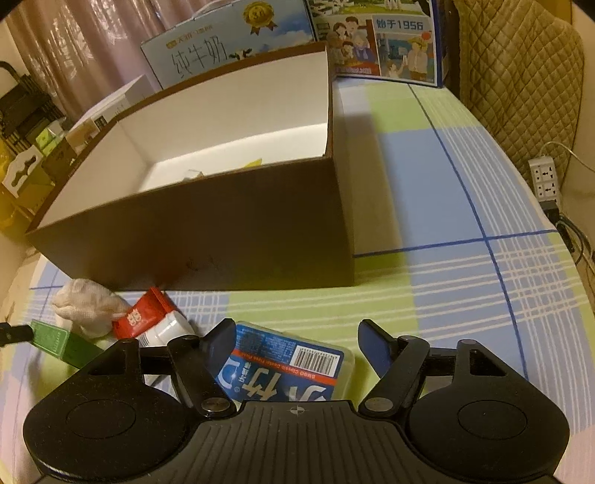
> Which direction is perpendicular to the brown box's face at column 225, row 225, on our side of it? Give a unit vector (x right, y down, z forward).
x=-0.08, y=0.80, z=-0.59
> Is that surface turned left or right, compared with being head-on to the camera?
left
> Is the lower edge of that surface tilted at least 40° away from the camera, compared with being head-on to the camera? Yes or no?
yes
